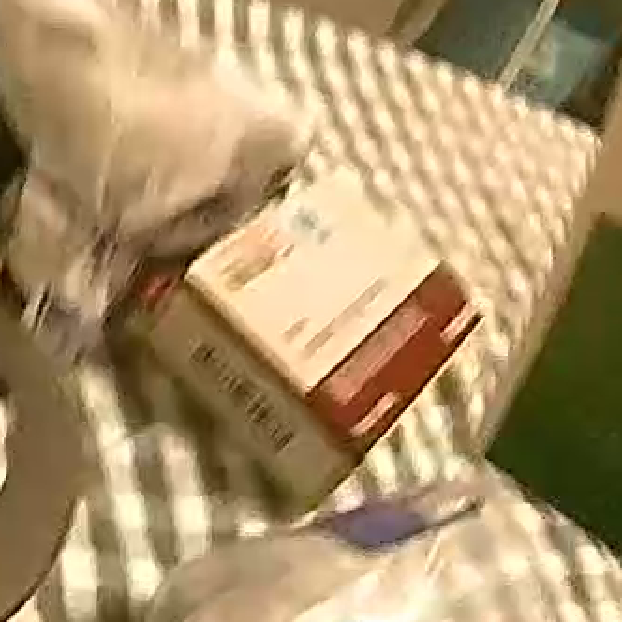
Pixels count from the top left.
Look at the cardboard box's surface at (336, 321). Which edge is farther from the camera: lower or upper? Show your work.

Normal (right, down, forward): (0.44, -0.59, -0.68)
Result: Upper.

